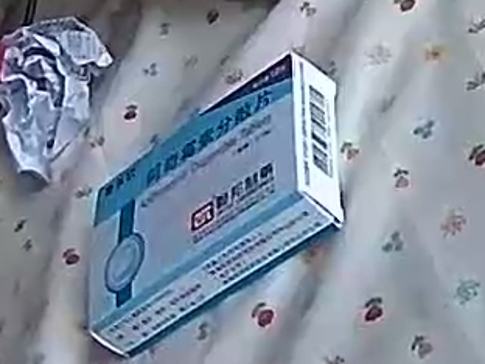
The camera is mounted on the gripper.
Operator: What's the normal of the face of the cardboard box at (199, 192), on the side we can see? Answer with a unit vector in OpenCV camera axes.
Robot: x=-0.66, y=-0.52, z=-0.55
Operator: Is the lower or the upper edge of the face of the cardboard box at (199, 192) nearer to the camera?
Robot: Lower.
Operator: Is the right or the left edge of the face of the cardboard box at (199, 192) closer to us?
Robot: Right.
